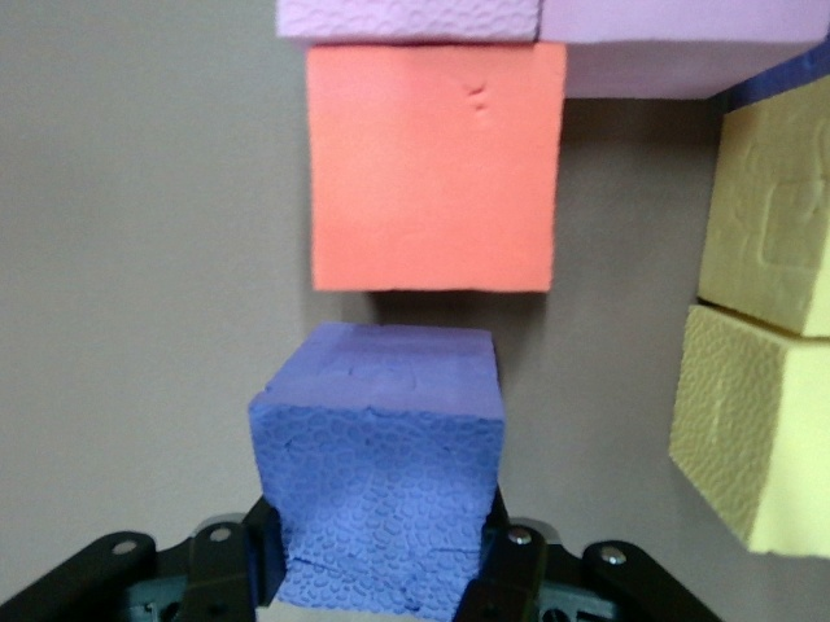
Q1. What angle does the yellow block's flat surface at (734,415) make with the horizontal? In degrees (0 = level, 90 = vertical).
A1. 90°

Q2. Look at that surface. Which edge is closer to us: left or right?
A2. the right edge

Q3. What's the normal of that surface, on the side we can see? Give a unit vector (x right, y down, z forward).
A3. (-1.00, -0.05, 0.08)

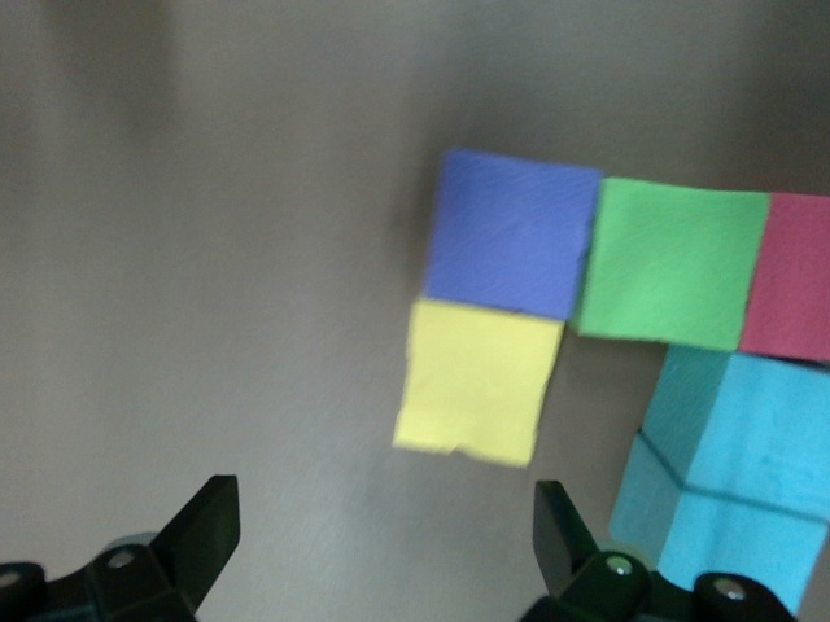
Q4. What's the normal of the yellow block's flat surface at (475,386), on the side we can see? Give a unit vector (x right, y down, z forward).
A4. (-0.13, 0.18, -0.97)

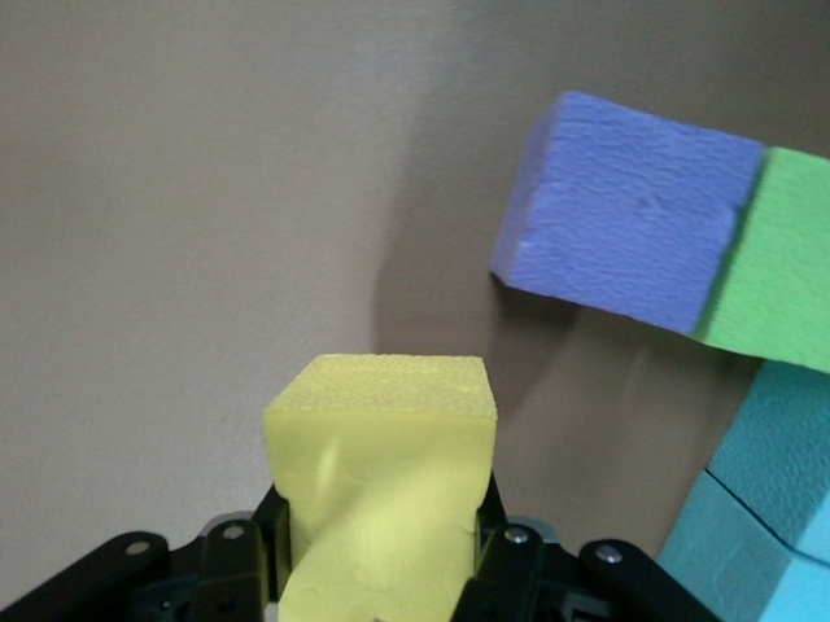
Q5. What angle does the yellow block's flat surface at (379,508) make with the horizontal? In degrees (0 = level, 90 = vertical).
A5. 3°

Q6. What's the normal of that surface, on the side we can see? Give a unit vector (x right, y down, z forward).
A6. (-0.04, 0.14, -0.99)

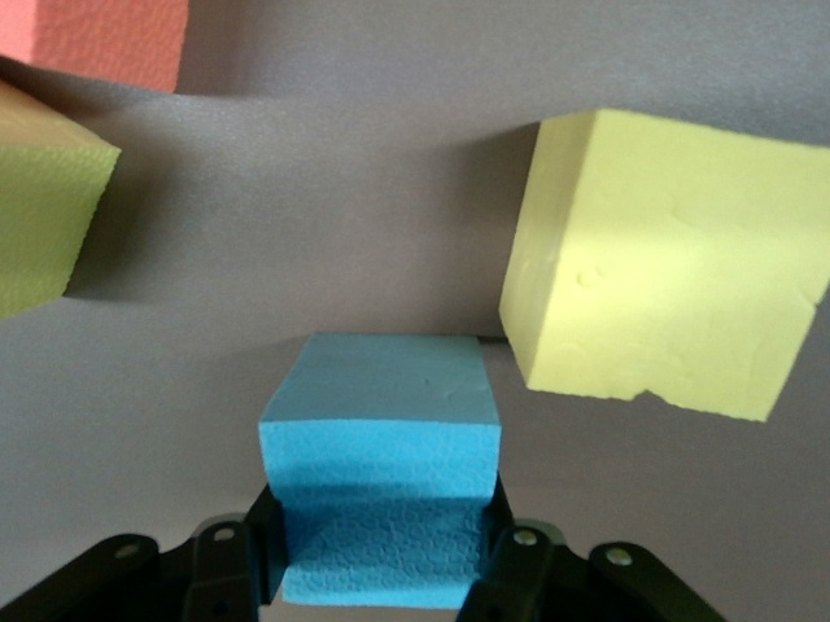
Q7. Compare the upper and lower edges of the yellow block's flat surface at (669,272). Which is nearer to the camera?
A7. the upper edge

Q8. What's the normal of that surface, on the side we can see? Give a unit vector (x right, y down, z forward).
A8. (-0.06, 0.31, -0.95)

